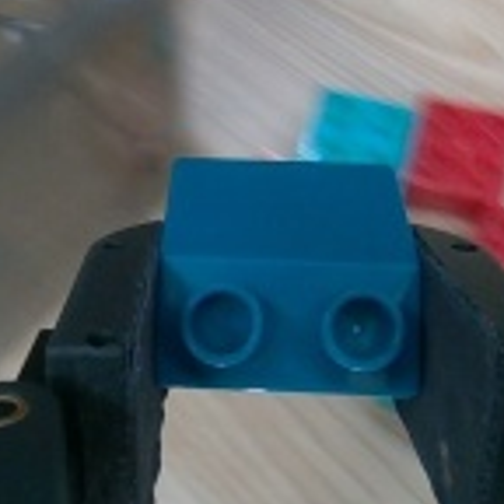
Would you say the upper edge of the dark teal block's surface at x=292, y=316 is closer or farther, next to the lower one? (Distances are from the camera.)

Closer

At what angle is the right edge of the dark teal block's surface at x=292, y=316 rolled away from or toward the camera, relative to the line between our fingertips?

Toward by 3°

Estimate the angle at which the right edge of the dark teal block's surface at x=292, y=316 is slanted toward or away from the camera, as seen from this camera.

Away by 4°

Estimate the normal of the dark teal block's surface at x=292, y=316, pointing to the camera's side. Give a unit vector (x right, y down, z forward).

(0.01, 0.20, -0.98)

